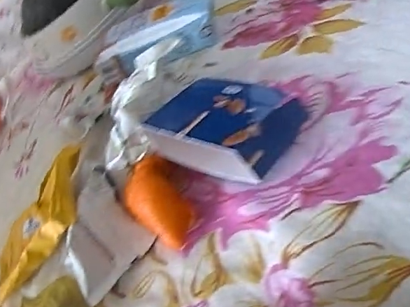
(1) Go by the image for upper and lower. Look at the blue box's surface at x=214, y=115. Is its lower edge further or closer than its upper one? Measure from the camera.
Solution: Closer
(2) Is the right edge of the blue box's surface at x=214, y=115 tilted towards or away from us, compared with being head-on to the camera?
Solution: Towards us
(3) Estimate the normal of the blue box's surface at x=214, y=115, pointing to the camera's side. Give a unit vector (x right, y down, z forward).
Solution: [-0.27, -0.79, -0.55]
